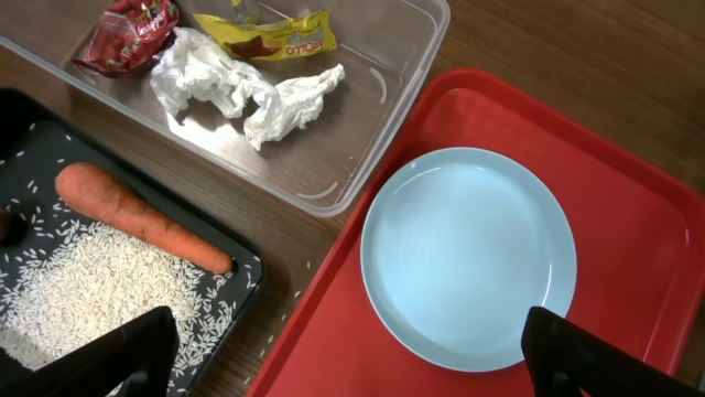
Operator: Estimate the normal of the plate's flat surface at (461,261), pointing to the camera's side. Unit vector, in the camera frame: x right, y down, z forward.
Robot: (0.06, -0.20, -0.98)
